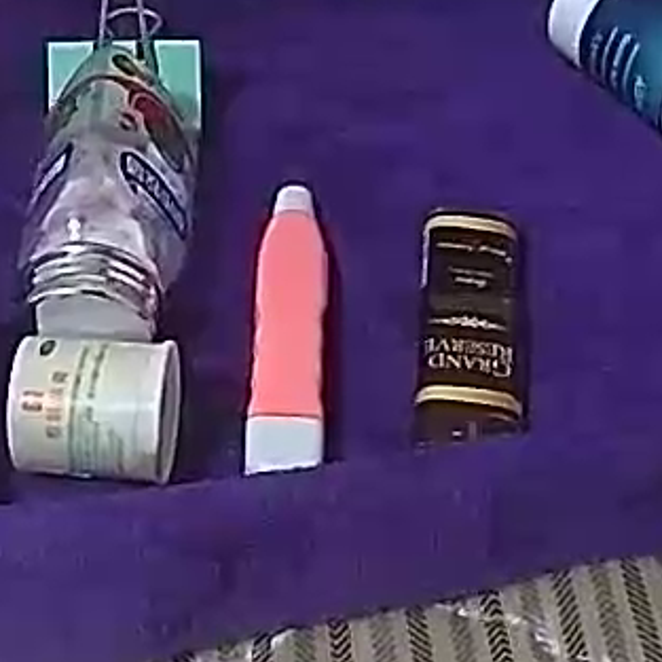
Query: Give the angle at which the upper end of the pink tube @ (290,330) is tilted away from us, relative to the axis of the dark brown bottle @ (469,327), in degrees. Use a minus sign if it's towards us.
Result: 0
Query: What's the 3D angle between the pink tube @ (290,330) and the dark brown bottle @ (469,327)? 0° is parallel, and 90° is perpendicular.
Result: 2 degrees
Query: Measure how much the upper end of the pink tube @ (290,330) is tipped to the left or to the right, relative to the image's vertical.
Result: to the right by 2 degrees
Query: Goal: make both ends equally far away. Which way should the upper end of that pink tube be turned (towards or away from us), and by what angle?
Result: turn it towards us by 44 degrees
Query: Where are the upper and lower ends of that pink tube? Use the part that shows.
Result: (294,185) and (285,476)
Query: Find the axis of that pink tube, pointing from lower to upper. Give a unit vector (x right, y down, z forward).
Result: x=0.00, y=-0.73, z=0.69
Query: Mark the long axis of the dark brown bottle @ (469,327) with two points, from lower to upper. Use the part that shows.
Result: (473,442) and (464,211)
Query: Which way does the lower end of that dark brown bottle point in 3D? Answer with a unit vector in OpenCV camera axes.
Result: x=-0.04, y=0.73, z=-0.68
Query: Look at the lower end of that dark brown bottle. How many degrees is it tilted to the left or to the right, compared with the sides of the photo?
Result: to the right by 2 degrees
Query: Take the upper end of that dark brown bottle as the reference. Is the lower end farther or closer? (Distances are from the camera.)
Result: closer
